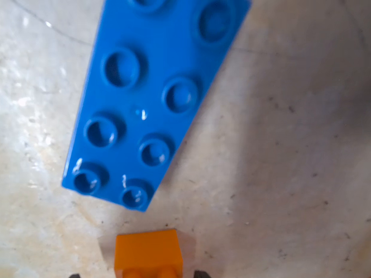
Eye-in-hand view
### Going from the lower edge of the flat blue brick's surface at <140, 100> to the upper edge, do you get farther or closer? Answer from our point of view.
Closer.

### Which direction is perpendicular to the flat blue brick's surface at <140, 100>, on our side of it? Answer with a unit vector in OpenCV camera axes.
x=0.26, y=0.36, z=-0.90

